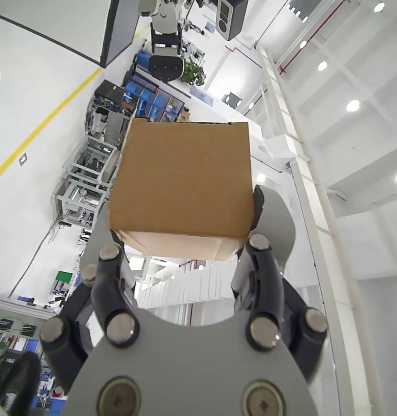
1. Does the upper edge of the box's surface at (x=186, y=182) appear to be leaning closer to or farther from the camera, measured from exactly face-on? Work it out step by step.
Normal (right, down, forward): [-0.01, -0.44, -0.90]
Result: Farther
